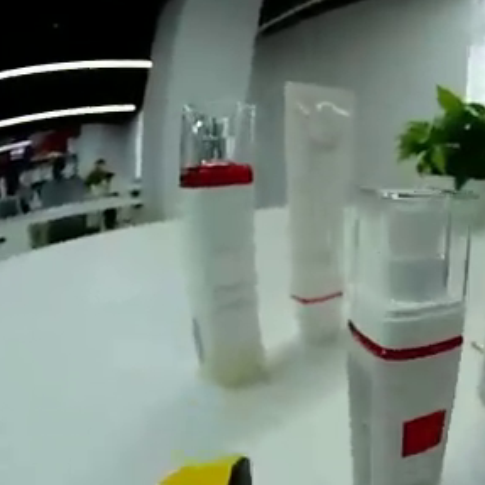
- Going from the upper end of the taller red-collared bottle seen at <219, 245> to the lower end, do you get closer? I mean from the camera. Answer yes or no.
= No.
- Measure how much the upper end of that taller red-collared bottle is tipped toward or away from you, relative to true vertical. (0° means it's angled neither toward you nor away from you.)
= Away by 3°.
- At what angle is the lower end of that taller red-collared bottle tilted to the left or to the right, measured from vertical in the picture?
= Right by 3°.
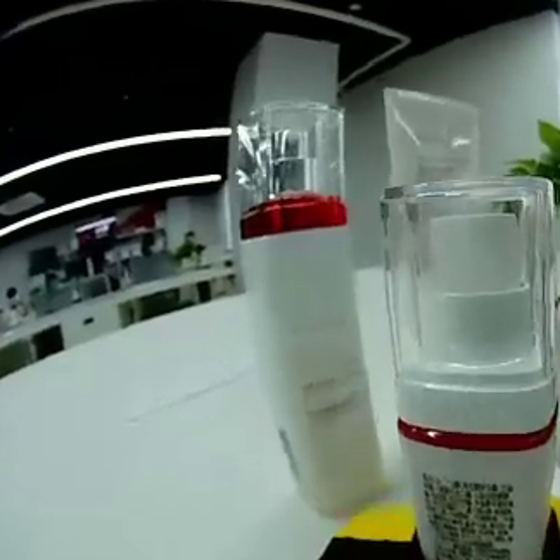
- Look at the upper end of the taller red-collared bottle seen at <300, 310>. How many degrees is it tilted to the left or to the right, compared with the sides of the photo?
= Left by 8°.
